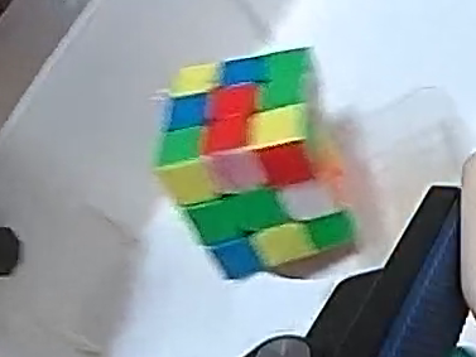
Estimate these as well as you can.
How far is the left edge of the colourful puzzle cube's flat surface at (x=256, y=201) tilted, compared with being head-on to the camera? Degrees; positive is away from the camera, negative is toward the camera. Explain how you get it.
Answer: Normal (right, down, forward): (-0.04, 0.67, -0.74)
Result: 1
